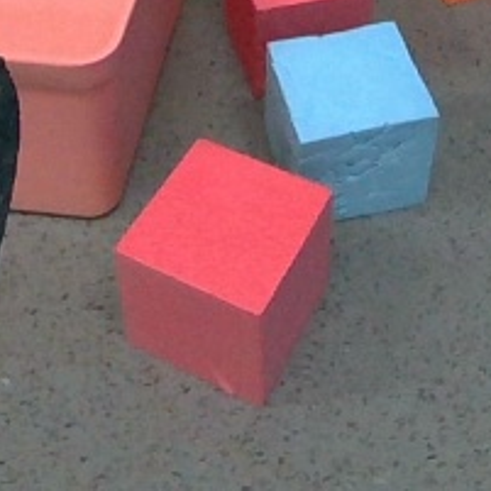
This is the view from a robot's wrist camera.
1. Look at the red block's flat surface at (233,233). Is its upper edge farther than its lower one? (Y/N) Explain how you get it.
Normal (right, down, forward): x=-0.01, y=-0.58, z=-0.82
Result: Y
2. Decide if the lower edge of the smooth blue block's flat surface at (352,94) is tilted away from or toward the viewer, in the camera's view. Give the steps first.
Normal (right, down, forward): x=-0.03, y=-0.60, z=-0.80
Result: toward
